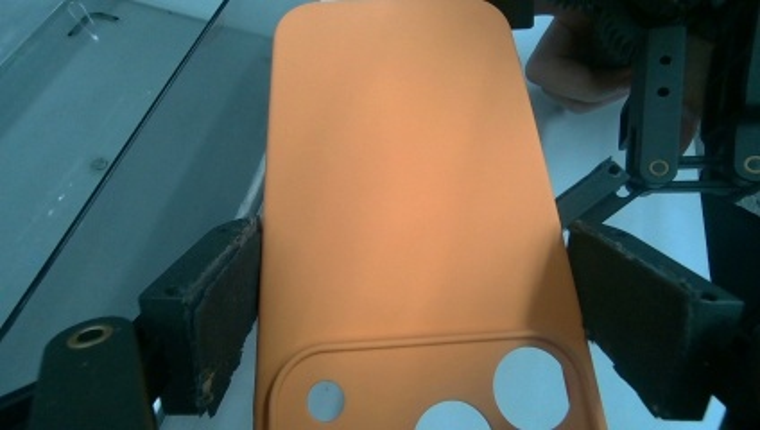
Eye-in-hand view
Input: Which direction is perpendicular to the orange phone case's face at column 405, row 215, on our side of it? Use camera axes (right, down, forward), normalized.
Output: x=0.02, y=-0.38, z=-0.92
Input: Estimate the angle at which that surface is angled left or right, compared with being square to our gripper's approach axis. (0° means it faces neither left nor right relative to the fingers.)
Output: 2 degrees right
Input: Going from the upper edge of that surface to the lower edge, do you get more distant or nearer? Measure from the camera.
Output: nearer
